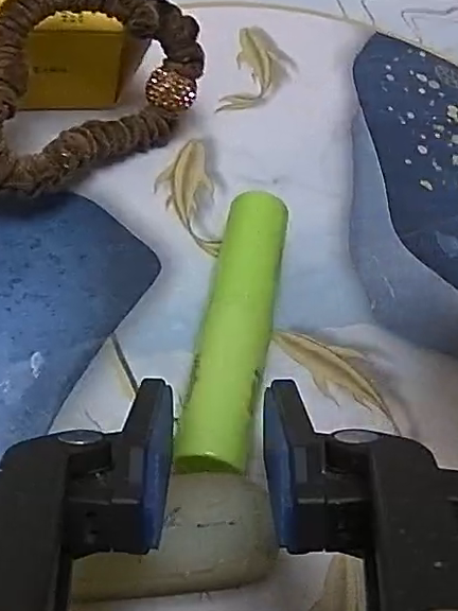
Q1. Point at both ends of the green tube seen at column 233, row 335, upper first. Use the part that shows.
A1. column 259, row 191 and column 207, row 478

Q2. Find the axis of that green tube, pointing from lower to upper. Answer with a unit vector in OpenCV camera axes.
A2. (0.14, -0.75, 0.64)

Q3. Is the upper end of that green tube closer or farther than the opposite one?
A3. Farther.

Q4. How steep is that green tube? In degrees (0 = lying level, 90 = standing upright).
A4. 3°.

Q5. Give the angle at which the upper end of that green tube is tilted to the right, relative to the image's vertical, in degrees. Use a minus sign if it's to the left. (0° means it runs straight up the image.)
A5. 10

